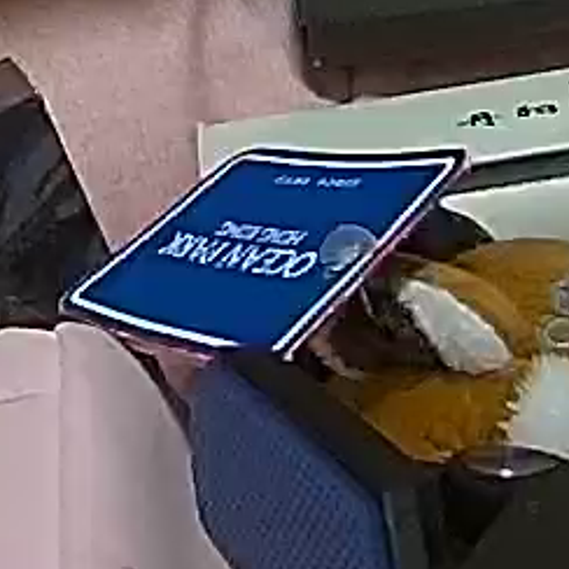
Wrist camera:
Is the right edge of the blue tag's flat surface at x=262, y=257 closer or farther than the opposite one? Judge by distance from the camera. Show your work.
Normal (right, down, forward): (-0.41, -0.83, -0.39)
Result: closer
